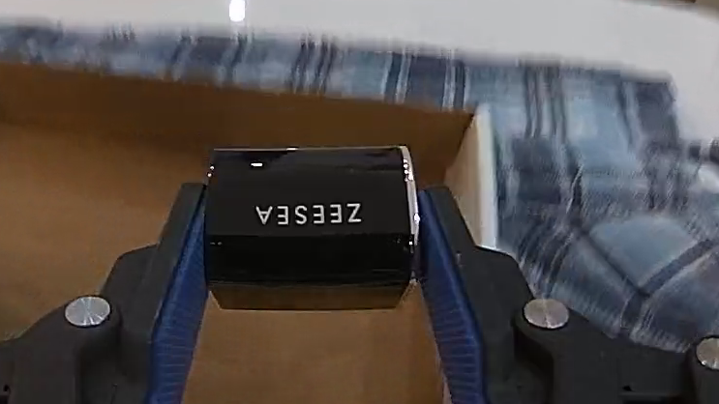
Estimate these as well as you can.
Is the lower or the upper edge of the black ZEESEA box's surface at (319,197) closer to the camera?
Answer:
the lower edge
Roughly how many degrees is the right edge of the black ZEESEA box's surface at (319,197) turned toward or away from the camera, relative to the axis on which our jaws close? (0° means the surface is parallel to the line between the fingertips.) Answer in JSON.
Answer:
{"direction": "away", "degrees": 1}
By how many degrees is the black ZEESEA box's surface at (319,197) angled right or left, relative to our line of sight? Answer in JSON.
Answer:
{"direction": "right", "degrees": 2}
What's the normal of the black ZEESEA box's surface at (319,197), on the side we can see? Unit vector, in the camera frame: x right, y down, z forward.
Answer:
[0.08, -0.53, -0.85]
